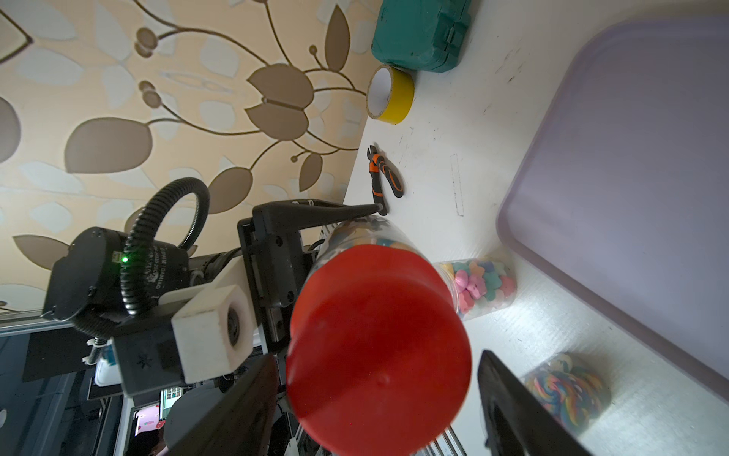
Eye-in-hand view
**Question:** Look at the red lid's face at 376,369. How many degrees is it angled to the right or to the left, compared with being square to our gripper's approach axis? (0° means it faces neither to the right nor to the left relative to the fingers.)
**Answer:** Right by 4°.

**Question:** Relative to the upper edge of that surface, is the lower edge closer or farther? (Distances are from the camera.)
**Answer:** Farther.

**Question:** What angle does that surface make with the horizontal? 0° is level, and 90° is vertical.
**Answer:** 61°.

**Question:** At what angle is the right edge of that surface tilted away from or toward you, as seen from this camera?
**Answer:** Away by 5°.

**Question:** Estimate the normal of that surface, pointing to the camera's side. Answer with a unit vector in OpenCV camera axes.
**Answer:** (0.03, 0.10, -0.99)

